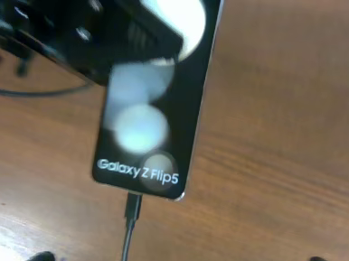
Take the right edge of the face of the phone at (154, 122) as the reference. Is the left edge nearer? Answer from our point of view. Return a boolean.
false

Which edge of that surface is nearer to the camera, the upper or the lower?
the lower edge

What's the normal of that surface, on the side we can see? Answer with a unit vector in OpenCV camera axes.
(-0.25, -0.12, -0.96)

